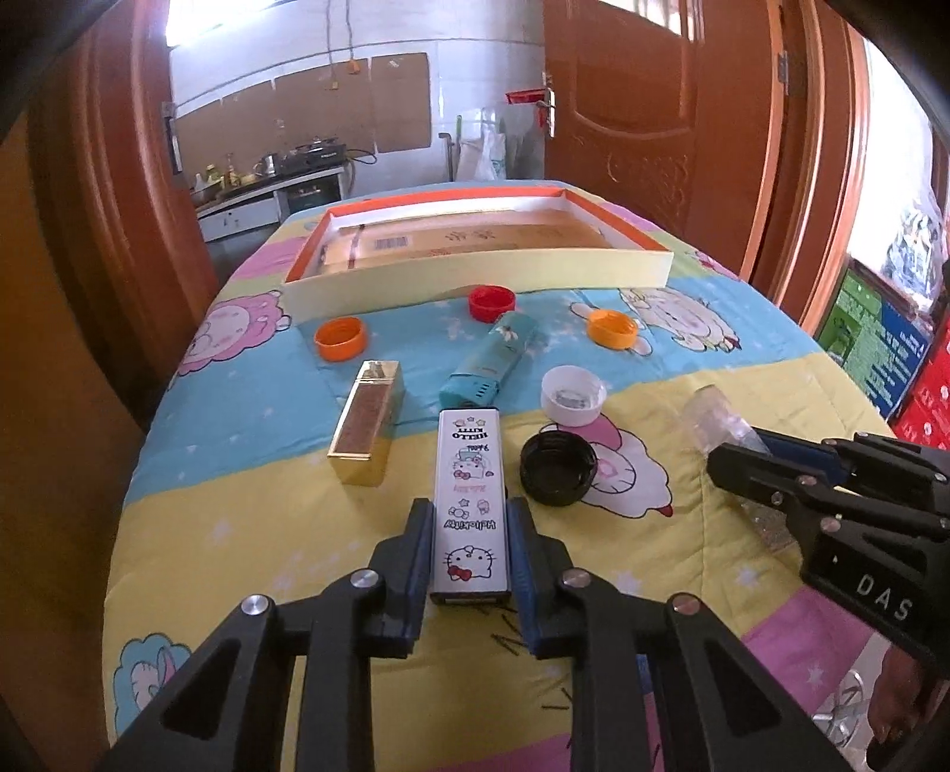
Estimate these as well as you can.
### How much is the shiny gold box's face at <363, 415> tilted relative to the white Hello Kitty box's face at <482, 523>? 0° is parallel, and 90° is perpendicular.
3 degrees

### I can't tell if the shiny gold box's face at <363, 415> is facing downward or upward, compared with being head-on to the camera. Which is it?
up

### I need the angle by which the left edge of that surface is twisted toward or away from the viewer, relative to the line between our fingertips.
0 degrees

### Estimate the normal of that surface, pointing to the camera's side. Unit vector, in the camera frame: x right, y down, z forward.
[0.03, -0.75, -0.66]

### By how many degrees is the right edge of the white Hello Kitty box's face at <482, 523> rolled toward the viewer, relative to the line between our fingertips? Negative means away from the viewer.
2

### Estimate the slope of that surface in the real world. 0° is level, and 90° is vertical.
2 degrees

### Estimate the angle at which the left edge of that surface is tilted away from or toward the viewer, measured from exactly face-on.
0 degrees

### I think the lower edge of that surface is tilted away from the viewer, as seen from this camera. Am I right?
no

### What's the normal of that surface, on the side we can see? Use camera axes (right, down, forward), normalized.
[-0.02, -0.72, -0.69]

